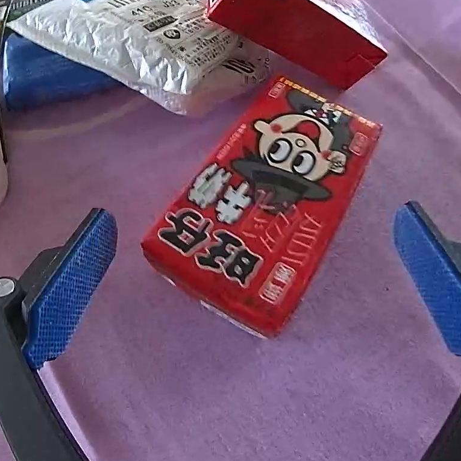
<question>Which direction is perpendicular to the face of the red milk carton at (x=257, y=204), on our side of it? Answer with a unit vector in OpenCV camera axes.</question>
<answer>[0.04, -0.30, -0.95]</answer>
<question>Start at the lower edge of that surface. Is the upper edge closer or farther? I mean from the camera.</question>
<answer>Farther.</answer>
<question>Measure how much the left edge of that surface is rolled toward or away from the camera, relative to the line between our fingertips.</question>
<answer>Toward the camera by 5°.</answer>
